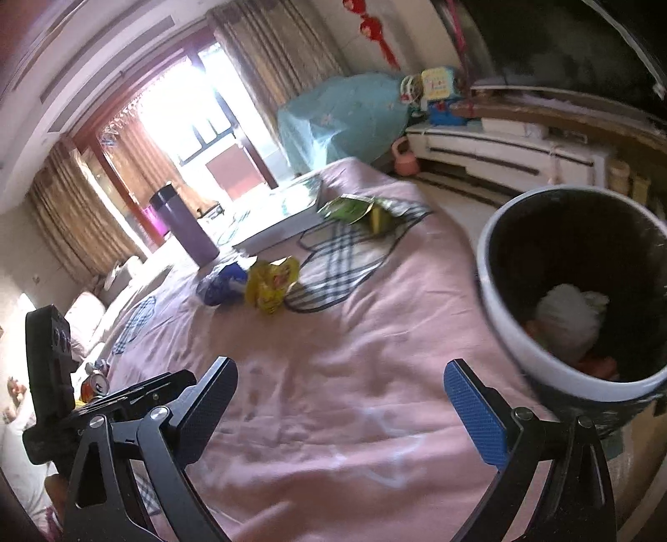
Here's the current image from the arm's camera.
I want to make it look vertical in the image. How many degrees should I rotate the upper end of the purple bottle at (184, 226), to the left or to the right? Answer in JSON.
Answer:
{"turn": "right", "degrees": 35}
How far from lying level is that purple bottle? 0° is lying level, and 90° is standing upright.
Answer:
85 deg
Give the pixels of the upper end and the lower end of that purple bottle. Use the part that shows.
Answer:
(159, 189) and (210, 262)
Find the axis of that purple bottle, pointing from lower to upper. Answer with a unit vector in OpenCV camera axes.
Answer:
(-0.44, -0.76, -0.49)
